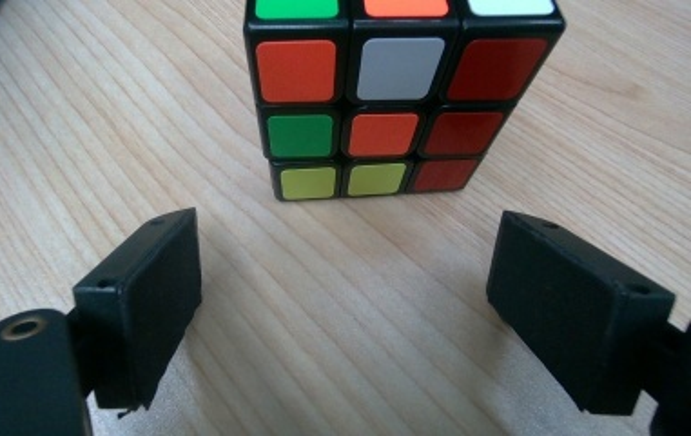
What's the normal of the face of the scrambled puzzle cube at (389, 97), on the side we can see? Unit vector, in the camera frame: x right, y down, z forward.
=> (0.08, 0.87, -0.48)
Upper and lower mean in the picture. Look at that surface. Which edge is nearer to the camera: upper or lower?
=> upper
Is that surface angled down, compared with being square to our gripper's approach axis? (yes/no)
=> yes
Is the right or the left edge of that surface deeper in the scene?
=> right
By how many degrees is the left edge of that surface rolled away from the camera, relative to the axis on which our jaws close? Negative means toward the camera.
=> -2
